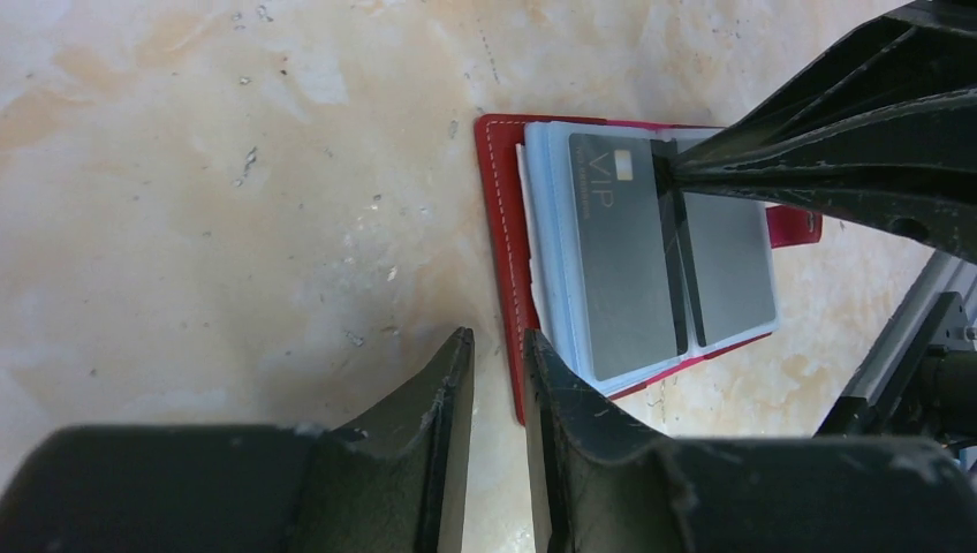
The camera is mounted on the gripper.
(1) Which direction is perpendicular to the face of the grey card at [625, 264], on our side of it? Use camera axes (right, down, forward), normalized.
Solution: x=0.54, y=-0.04, z=-0.84
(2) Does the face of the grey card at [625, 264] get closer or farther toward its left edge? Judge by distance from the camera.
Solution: closer
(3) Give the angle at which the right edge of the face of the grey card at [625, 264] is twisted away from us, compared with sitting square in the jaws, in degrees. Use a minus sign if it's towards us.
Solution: 33
